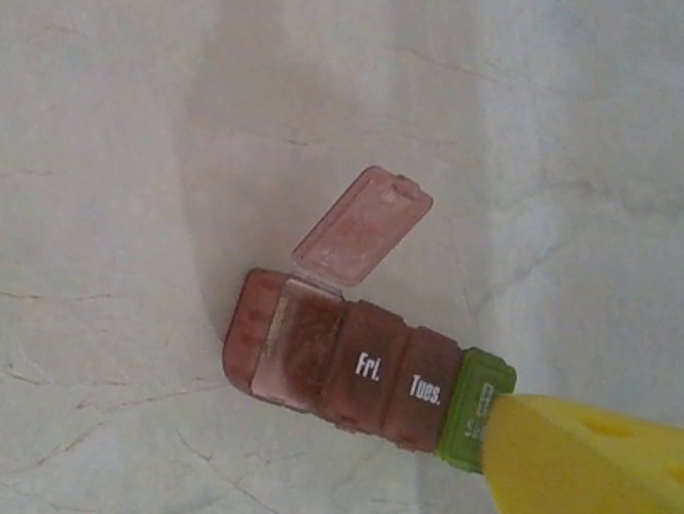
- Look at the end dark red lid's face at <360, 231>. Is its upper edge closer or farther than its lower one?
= Closer
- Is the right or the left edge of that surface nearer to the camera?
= Left
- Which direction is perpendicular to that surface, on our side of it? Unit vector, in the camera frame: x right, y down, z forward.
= (0.38, 0.62, -0.69)
